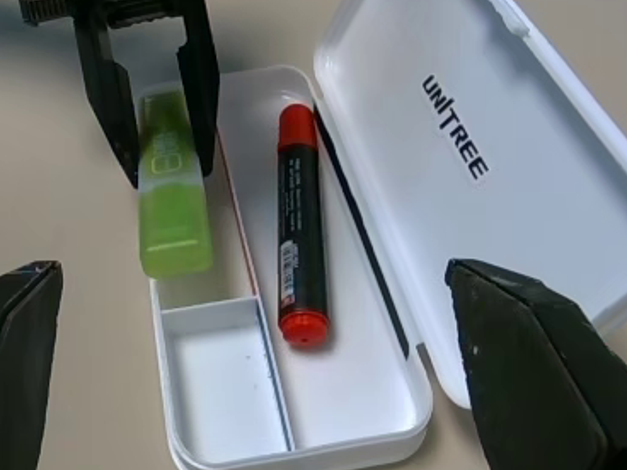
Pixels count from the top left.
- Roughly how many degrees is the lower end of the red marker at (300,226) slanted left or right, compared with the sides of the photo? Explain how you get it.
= Ends: lower (304,346); upper (296,104)
Result: right by 2°
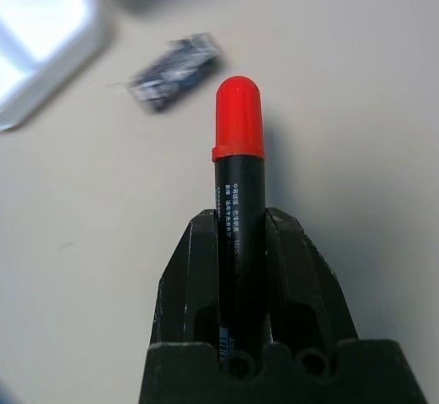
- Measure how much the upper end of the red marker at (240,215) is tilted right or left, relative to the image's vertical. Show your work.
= Ends: upper (235,76); lower (245,358)
Result: left by 2°
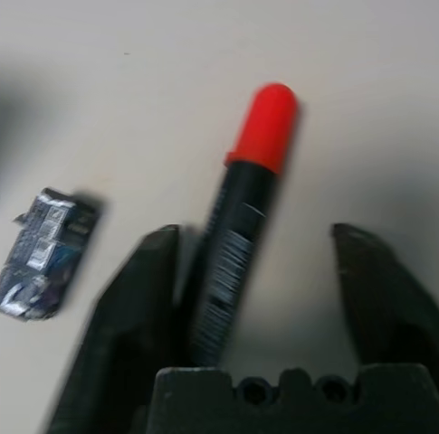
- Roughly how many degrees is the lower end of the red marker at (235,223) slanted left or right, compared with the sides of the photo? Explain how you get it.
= Ends: lower (188,362); upper (282,84)
Result: left by 19°
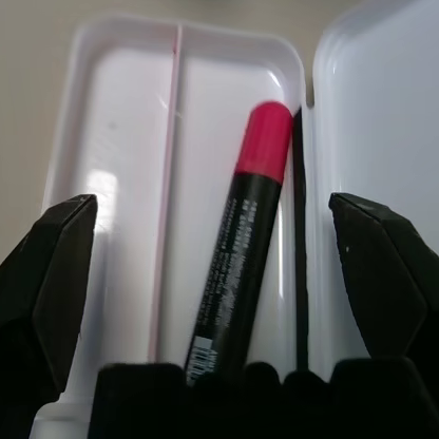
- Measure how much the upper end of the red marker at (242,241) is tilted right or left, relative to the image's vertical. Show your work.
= Ends: upper (274,101); lower (208,389)
Result: right by 13°
